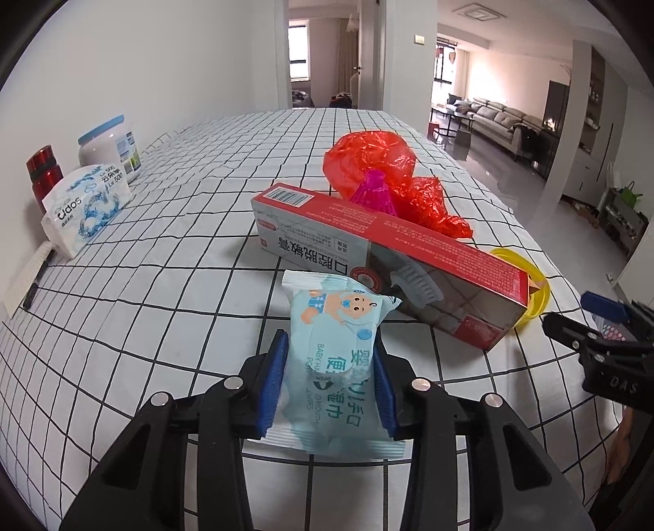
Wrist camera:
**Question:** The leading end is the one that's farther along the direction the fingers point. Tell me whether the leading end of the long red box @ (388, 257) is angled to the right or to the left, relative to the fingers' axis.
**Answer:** left

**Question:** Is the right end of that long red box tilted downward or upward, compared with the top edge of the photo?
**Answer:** down

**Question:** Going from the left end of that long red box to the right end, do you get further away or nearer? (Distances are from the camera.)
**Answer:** nearer

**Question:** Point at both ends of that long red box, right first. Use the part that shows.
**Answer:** (520, 321) and (251, 201)

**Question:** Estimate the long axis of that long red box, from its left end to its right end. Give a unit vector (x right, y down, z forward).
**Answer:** (0.84, 0.40, -0.38)

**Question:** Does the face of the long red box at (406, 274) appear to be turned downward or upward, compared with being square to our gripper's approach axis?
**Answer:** down

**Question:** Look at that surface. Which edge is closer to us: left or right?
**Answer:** right

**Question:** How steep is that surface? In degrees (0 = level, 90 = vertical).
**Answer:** 90°

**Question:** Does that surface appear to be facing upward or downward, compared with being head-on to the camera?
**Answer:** down

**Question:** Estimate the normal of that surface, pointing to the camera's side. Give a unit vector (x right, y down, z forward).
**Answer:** (-0.54, 0.58, -0.61)

